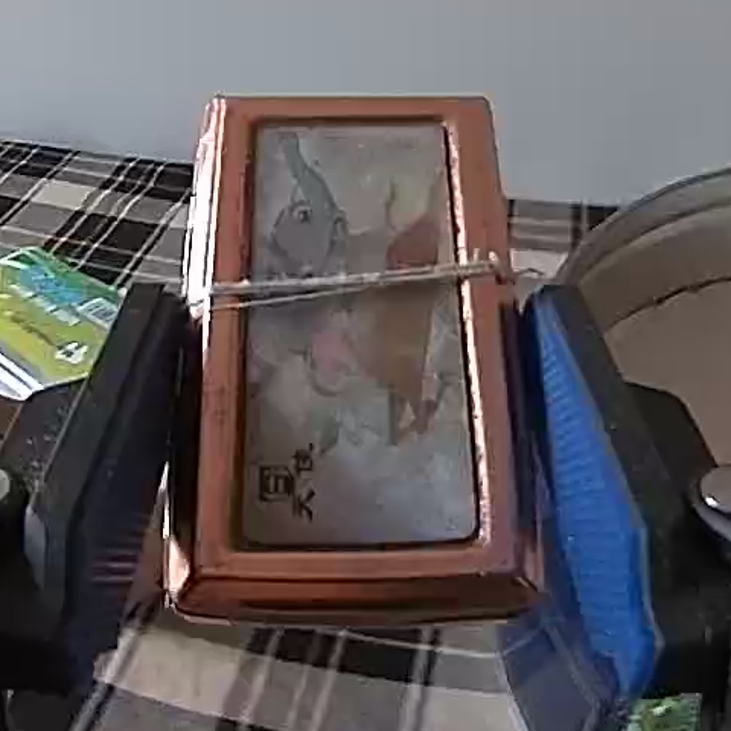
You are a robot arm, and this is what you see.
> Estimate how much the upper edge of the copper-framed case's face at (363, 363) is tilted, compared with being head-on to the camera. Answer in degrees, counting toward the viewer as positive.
-22
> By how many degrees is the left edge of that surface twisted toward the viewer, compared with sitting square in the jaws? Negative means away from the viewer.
-1
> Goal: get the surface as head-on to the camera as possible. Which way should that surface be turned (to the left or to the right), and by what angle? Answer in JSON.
{"turn": "none", "degrees": 0}
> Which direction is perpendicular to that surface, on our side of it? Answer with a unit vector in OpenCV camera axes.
(0.00, -0.38, -0.92)
